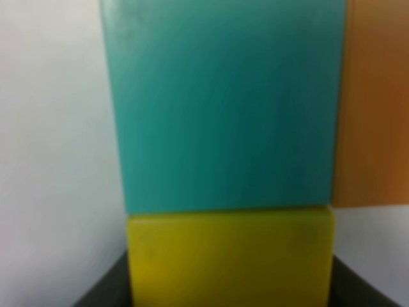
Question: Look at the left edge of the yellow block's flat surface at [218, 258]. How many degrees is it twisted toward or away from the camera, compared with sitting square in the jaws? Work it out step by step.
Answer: Normal (right, down, forward): (0.04, 0.38, -0.93)
Line between the fingertips: (1.00, -0.01, 0.00)
Result: 2 degrees toward

